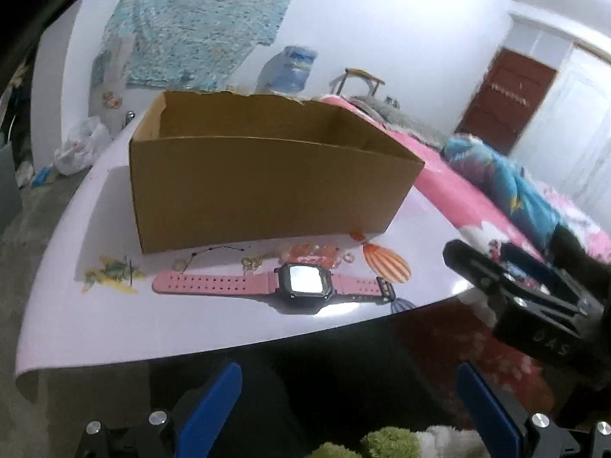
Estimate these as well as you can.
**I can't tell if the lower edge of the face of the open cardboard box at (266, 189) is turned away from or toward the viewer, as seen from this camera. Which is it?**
away

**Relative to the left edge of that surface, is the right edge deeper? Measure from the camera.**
yep

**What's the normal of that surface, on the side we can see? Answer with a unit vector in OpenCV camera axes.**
(0.35, 0.66, -0.66)

